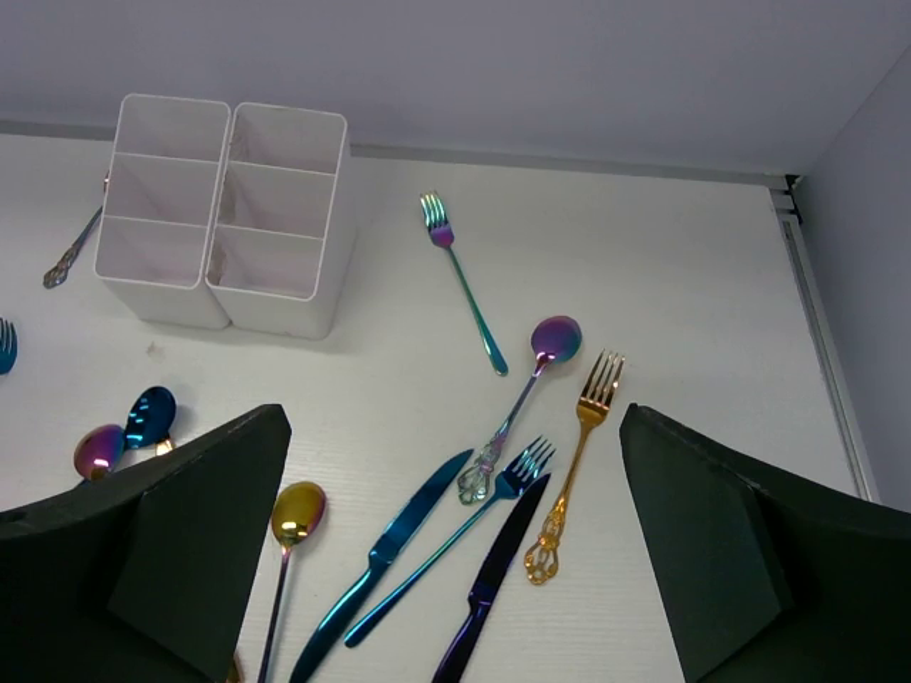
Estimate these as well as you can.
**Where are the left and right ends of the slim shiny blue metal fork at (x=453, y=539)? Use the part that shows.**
(x=346, y=645) and (x=549, y=444)

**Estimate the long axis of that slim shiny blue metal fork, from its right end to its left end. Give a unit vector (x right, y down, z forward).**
x=-0.72, y=0.60, z=-0.34

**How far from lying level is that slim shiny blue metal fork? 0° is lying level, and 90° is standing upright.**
1 deg

